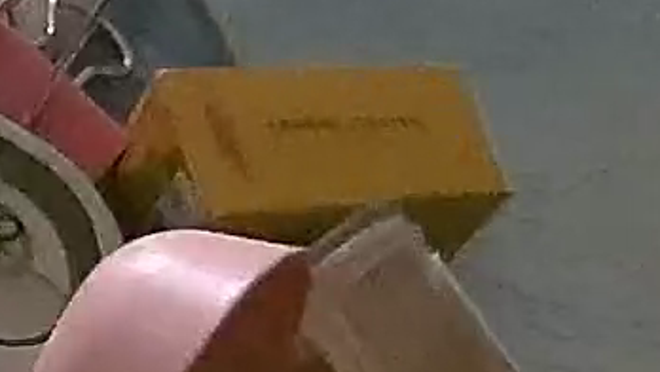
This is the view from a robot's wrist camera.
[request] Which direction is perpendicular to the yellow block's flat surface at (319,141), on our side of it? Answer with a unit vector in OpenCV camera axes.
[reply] x=0.47, y=-0.54, z=-0.70
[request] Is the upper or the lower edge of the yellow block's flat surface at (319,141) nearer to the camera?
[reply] lower
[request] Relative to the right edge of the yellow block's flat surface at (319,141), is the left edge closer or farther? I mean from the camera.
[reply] closer
